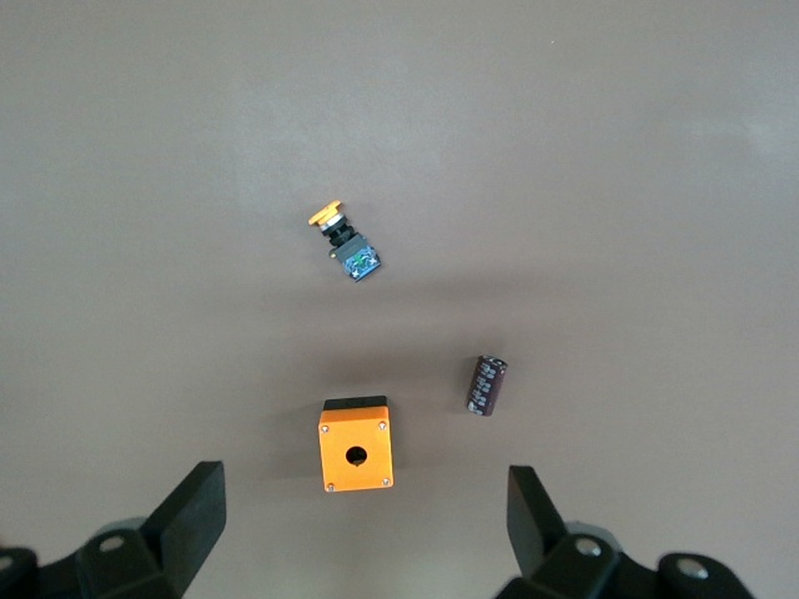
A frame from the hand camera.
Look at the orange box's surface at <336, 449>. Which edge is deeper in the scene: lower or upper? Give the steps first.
Normal (right, down, forward): x=0.03, y=0.18, z=-0.98
Result: Lower.

